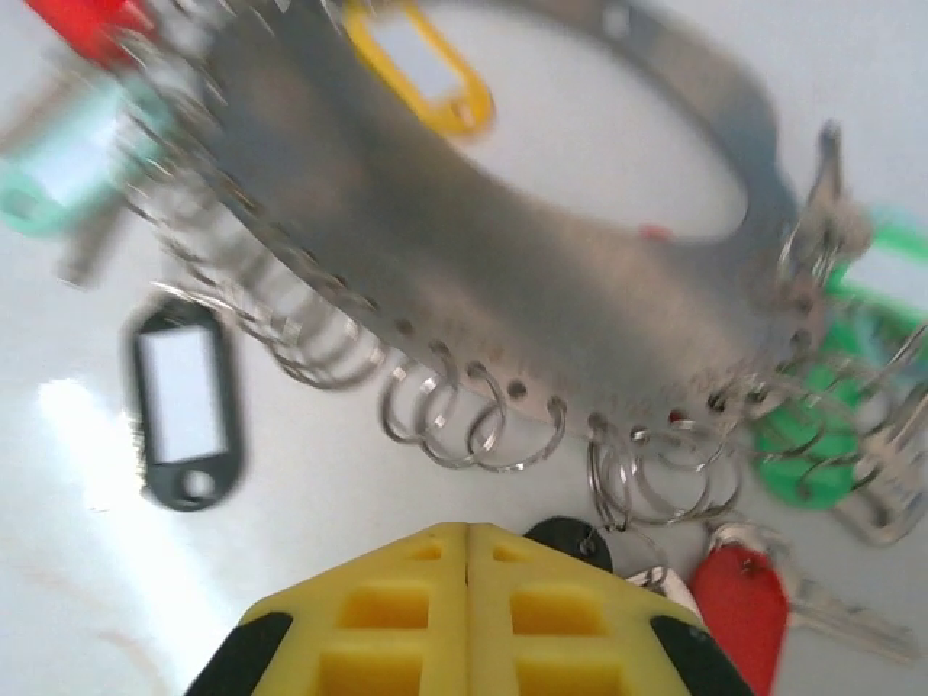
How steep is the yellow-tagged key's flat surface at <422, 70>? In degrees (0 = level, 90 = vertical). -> 6°
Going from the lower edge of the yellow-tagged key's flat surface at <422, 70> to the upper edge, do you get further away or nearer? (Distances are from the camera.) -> further away
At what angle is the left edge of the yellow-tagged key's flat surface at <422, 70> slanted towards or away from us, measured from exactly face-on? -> towards by 6°
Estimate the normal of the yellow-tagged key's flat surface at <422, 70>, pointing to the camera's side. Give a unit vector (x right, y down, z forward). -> x=0.14, y=-0.27, z=-0.95
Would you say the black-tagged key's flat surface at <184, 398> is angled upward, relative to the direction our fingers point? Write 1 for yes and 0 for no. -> 1
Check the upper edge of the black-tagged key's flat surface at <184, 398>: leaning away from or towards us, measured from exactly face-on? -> away
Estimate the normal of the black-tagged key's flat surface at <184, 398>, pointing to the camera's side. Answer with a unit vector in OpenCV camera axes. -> x=0.08, y=-0.22, z=-0.97
